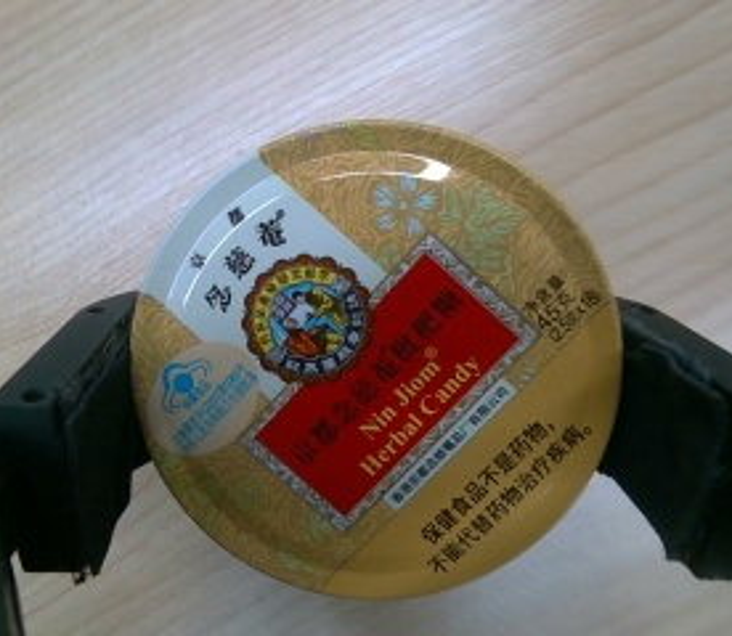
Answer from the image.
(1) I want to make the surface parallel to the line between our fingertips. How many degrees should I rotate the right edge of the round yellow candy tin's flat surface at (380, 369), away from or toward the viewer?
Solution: turn it away from the viewer by 4°
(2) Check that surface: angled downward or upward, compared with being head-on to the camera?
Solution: downward
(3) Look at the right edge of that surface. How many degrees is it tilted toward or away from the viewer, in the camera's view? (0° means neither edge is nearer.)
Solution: away from the viewer by 4°
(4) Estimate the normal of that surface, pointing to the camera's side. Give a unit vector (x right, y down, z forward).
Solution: x=0.04, y=0.13, z=-0.99
